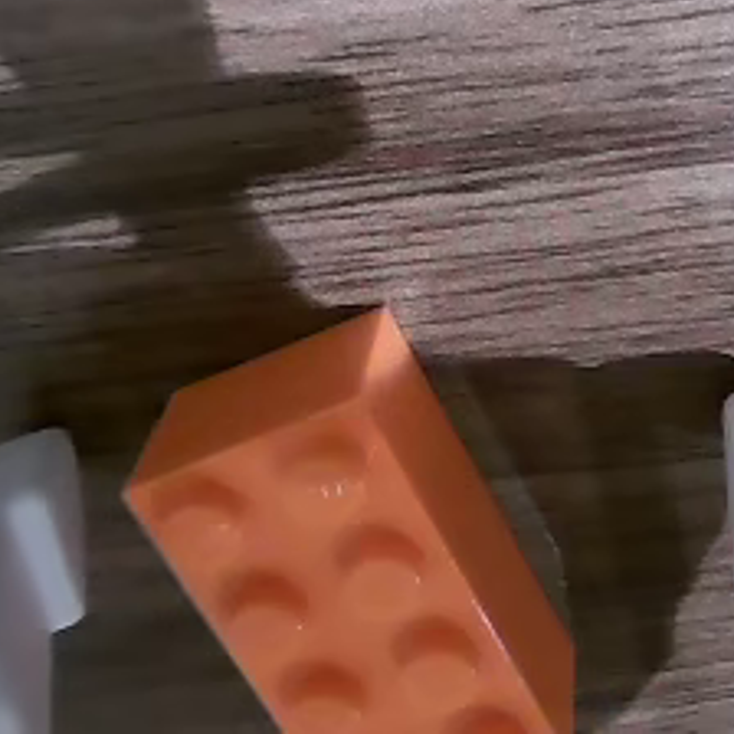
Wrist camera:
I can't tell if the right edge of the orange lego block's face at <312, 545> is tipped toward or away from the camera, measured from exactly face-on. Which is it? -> Toward.
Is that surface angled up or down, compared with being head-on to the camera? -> Down.
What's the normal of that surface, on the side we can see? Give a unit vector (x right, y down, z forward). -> [-0.12, 0.45, -0.89]
